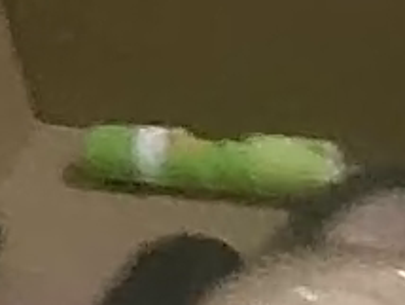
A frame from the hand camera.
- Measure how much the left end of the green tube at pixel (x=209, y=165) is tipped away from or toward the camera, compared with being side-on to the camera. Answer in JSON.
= {"direction": "away", "degrees": 15}
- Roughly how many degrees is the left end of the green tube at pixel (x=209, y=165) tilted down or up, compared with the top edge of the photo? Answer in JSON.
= {"direction": "up", "degrees": 4}
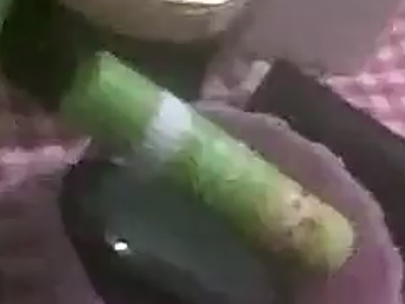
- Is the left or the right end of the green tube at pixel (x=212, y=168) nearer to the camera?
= The left end.
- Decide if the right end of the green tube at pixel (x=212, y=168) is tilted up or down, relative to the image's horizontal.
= Down.
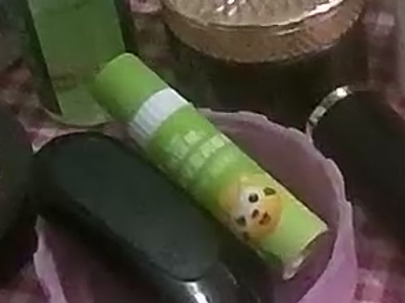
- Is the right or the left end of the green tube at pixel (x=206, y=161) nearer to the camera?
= The right end.
